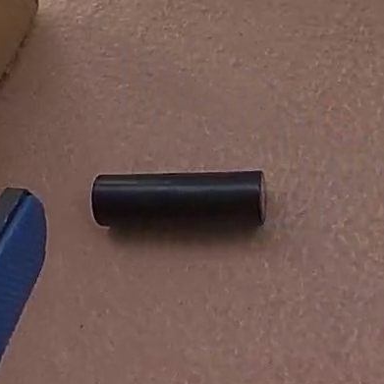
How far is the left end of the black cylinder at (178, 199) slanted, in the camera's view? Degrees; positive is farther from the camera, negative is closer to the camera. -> 14
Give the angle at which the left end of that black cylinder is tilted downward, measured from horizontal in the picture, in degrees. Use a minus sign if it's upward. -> 3
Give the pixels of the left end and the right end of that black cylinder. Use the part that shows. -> (91, 202) and (264, 194)
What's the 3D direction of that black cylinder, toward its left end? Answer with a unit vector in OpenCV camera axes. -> [-0.98, 0.06, 0.21]
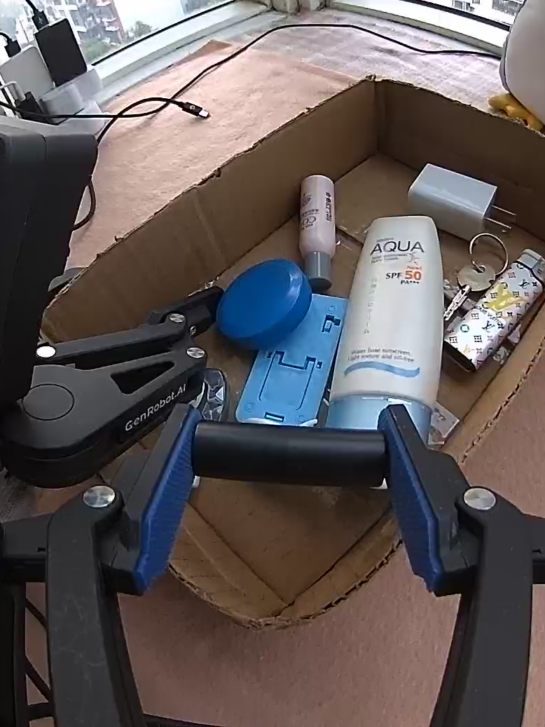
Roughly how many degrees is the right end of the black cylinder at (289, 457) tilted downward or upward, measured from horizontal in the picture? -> 5 deg downward
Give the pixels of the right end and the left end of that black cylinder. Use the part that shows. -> (387, 462) and (192, 445)
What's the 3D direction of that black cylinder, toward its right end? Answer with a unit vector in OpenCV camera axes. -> [1.00, 0.10, -0.03]
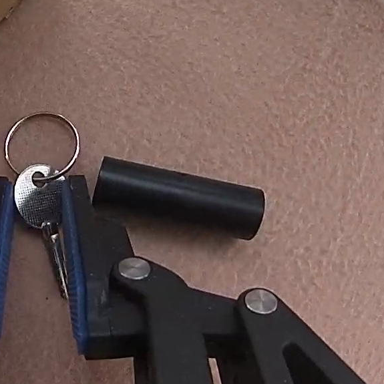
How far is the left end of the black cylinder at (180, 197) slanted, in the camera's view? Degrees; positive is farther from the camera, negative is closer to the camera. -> -10
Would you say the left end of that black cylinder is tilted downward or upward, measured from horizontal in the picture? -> Upward
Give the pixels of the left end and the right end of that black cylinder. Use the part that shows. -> (98, 175) and (262, 218)
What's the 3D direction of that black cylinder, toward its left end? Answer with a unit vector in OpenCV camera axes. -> [-0.95, -0.26, -0.18]
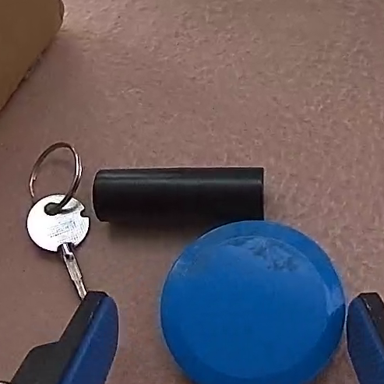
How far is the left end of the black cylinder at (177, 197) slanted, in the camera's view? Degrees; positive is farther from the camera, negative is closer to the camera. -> 12
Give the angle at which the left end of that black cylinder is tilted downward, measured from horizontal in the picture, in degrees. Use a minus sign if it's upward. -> -1
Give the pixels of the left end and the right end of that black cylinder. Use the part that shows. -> (91, 196) and (264, 198)
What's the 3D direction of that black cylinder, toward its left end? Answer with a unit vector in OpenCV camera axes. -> [-0.98, -0.01, 0.17]
